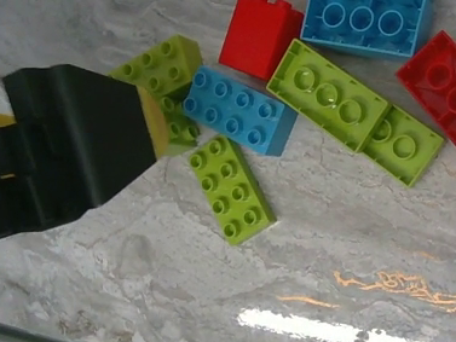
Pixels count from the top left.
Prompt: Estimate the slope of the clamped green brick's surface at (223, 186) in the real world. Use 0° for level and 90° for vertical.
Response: 1 degree

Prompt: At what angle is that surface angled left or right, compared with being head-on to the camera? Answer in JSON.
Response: {"direction": "left", "degrees": 34}

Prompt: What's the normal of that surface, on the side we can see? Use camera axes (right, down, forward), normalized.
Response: (-0.56, -0.04, -0.83)

